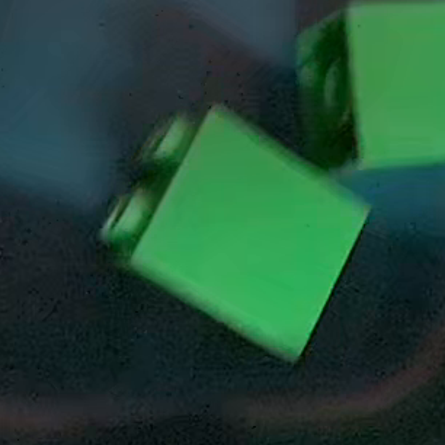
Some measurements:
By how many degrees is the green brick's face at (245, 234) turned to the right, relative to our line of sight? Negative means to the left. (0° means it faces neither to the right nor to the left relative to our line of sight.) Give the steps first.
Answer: Normal (right, down, forward): x=0.25, y=-0.02, z=-0.97
Result: 16
